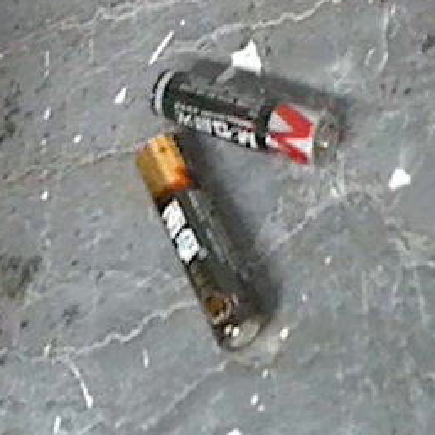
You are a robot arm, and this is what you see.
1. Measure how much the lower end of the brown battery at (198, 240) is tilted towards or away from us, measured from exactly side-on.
Towards us by 28°.
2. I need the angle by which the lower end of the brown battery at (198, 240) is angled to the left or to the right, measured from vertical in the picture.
To the right by 27°.
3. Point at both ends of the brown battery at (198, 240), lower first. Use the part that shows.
(250, 342) and (147, 141)
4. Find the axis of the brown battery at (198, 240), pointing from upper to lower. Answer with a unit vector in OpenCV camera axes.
x=0.46, y=0.75, z=-0.47
